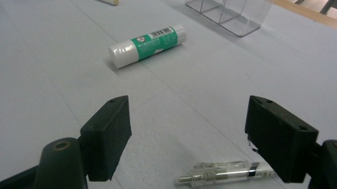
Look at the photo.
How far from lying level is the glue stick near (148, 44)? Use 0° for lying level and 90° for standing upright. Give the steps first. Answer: Ends: right (185, 31); left (111, 58)
Axis, left to right (right, down, forward): x=0.83, y=-0.43, z=0.36
Up: x=0.04, y=-0.62, z=-0.78
Result: 2°
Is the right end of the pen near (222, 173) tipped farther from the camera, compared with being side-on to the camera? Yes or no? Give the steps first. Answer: Ends: right (273, 167); left (176, 179)
Axis, left to right (right, down, forward): x=0.99, y=-0.06, z=0.09
Result: yes
